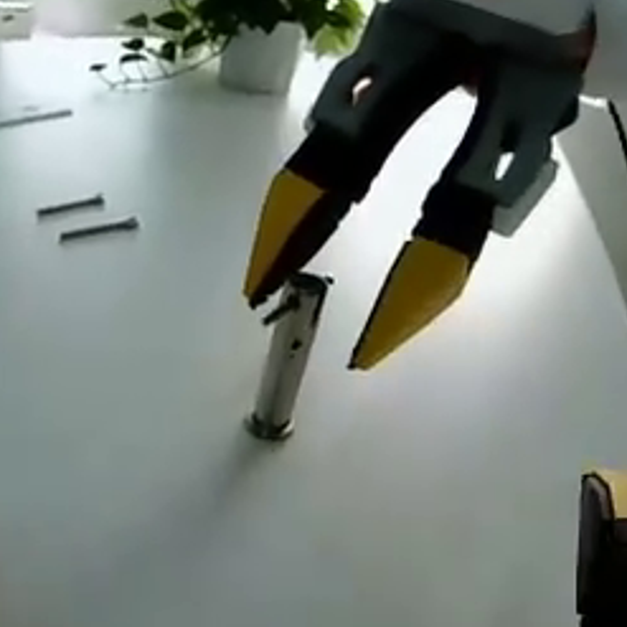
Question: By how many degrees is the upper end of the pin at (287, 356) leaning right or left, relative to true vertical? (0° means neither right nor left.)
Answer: 1° left

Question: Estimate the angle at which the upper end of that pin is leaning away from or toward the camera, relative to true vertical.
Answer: 2° away from the camera

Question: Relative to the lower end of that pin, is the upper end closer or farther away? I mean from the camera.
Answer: closer

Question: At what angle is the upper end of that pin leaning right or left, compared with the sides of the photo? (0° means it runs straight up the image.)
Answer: 14° right

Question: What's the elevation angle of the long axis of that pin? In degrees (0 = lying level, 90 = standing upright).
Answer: 88°

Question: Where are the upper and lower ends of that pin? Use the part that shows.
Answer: (308, 272) and (266, 440)

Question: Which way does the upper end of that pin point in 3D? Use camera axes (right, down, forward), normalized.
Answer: x=0.22, y=-0.85, z=-0.48

